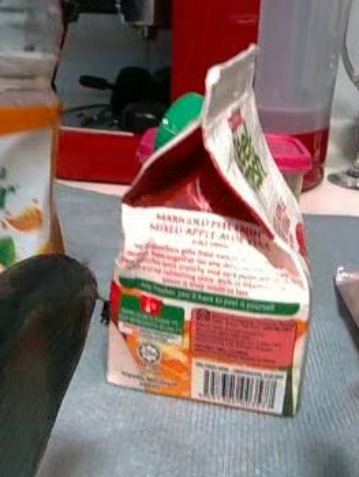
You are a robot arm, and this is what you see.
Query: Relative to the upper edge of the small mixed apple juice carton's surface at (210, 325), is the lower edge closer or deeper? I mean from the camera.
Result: Deeper
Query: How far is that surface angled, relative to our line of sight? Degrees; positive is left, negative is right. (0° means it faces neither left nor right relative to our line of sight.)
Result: 11
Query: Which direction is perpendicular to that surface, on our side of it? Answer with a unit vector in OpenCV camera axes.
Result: x=-0.23, y=0.32, z=-0.92
